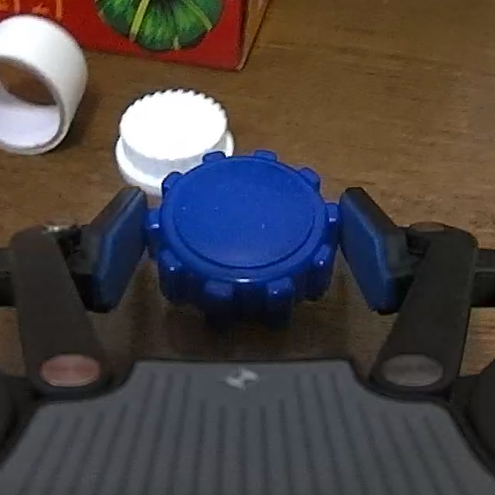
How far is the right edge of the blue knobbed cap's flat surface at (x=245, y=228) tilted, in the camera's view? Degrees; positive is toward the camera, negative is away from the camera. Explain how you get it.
Normal (right, down, forward): (0.05, -0.60, -0.80)
Result: -4
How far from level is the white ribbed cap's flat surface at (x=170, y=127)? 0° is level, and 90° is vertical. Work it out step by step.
Normal (right, down, forward): (0.02, -0.64, -0.77)
Up: (0.04, -0.63, -0.78)
Result: 2°.
